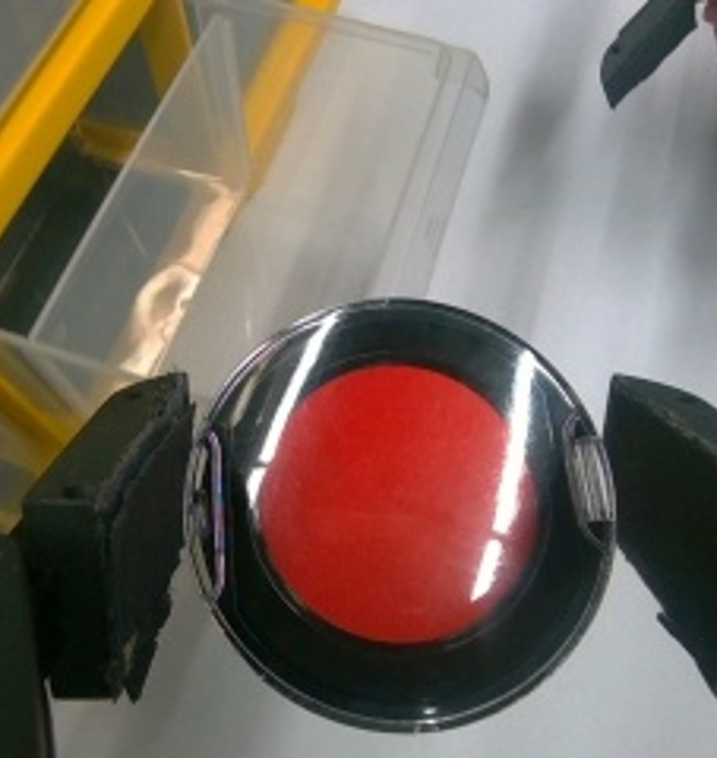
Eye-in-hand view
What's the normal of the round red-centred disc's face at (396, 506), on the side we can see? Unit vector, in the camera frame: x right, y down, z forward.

x=0.04, y=-0.29, z=-0.96

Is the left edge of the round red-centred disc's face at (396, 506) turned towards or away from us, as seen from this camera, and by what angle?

5° towards us.

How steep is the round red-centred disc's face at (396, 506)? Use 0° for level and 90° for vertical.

8°.

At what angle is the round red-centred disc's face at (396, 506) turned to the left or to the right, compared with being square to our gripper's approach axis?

1° to the right.

